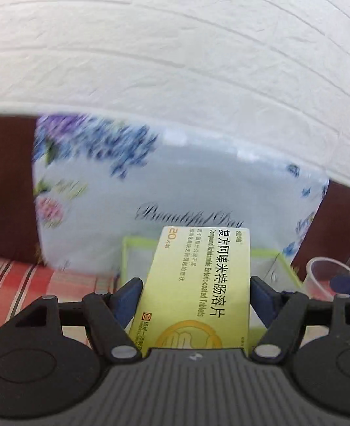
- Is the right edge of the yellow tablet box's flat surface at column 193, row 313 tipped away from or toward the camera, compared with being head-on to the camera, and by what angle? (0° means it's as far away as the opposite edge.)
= 6° toward
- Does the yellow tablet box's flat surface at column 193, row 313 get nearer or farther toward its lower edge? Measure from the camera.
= nearer
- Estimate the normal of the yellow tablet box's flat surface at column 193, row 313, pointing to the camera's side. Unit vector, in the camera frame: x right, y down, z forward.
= (-0.16, -0.69, -0.71)
